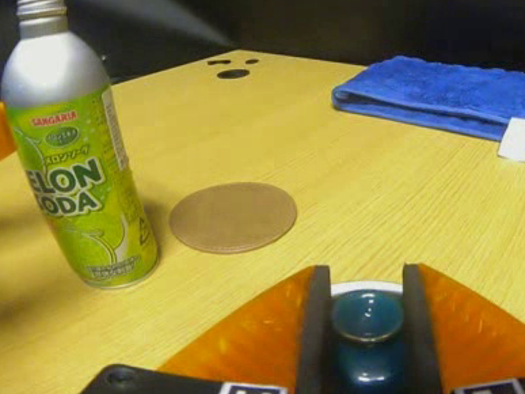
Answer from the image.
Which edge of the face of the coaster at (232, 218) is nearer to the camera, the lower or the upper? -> Lower
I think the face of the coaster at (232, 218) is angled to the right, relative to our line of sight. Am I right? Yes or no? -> No
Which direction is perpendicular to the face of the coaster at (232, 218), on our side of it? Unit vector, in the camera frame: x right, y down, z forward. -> x=-0.13, y=-0.83, z=-0.54
